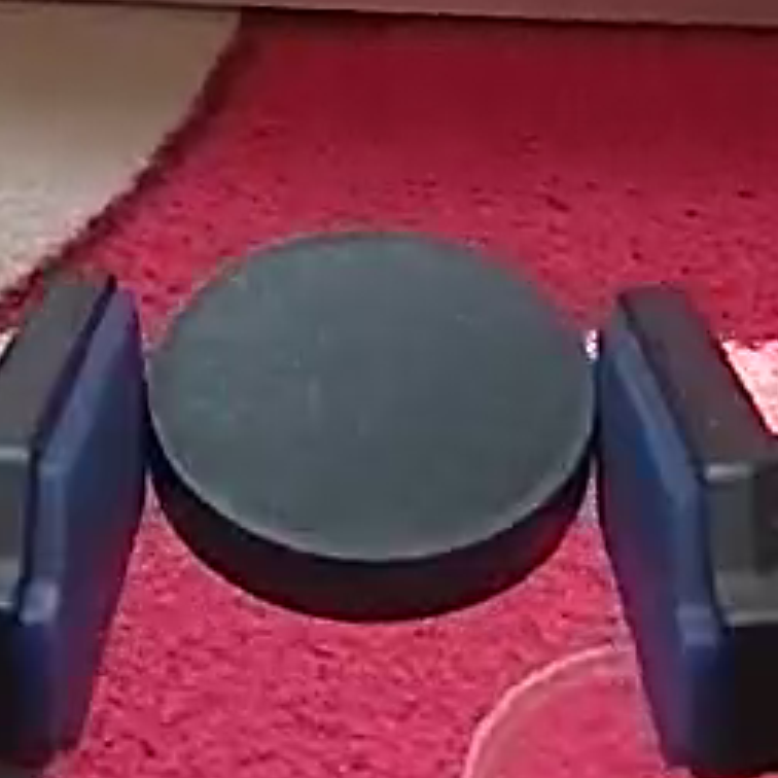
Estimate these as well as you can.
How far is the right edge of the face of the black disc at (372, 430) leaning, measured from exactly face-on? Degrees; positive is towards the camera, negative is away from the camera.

3

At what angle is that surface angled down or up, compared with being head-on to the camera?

up by 35 degrees

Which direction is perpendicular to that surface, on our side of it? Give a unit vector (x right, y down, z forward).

[-0.04, -0.58, -0.81]

